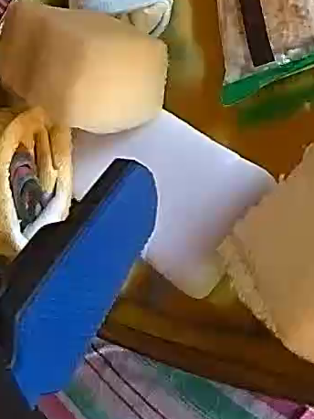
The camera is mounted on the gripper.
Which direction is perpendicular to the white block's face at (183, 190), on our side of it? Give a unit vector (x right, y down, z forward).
x=-0.44, y=-0.33, z=-0.83
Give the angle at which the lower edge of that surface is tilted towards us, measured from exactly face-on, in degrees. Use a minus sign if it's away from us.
23
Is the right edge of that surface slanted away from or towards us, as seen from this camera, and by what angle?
25° towards us
